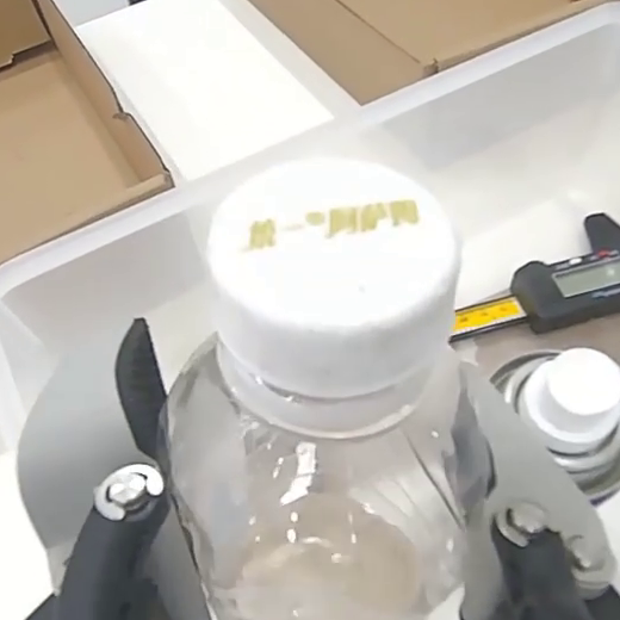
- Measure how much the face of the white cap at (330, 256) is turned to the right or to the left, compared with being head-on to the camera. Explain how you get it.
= Normal (right, down, forward): (-0.04, -0.63, -0.78)
Result: 1° left.
